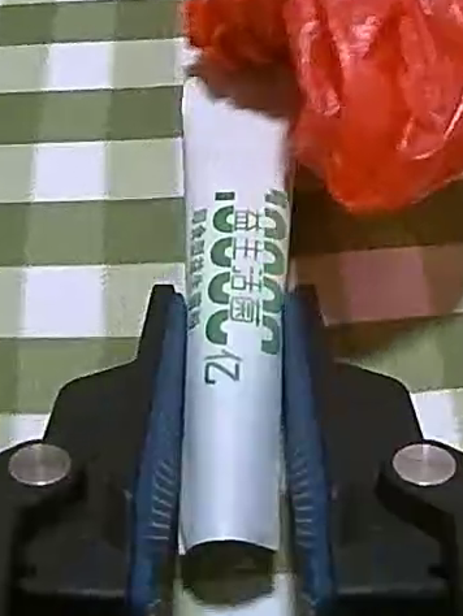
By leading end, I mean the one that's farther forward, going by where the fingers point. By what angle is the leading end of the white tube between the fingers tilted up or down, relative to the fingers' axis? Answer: 35 degrees up
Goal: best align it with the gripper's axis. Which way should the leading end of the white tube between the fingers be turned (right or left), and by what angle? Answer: turn it 1 degree left
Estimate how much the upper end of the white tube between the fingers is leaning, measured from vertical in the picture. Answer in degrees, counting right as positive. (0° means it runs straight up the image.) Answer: 1
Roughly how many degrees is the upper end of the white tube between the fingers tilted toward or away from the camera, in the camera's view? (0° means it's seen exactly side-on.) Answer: 28 degrees away
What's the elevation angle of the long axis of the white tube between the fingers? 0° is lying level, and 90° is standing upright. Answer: 2 degrees
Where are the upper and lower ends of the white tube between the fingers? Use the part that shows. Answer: (240, 74) and (230, 553)
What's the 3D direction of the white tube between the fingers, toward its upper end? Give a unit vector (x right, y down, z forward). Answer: x=0.02, y=-0.90, z=0.44
